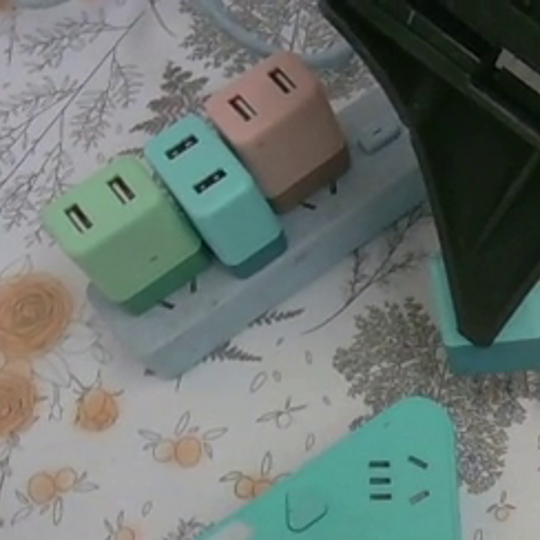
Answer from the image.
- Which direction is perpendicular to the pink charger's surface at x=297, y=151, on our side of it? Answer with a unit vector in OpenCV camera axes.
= (0.55, 0.60, -0.59)
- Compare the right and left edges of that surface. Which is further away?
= right
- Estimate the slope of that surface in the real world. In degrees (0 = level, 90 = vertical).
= 88°
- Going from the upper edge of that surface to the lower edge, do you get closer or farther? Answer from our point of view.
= farther
